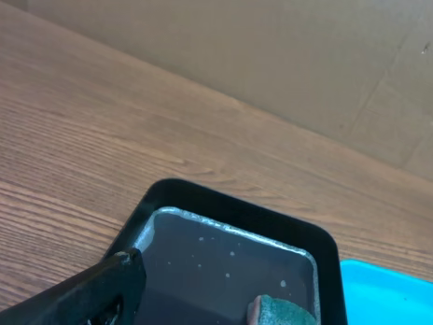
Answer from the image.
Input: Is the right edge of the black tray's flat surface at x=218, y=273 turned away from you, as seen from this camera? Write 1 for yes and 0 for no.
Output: 1
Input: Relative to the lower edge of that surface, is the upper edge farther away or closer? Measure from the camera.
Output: Farther away
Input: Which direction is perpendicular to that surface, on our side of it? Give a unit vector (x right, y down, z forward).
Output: (0.27, -0.75, -0.60)
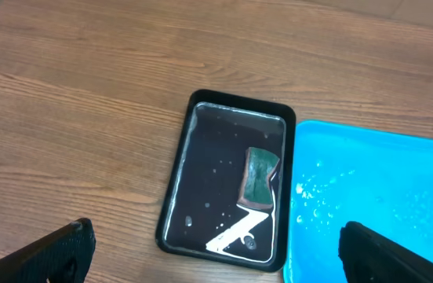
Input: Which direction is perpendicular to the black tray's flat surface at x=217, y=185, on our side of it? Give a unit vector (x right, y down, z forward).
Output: (0.06, -0.37, -0.93)
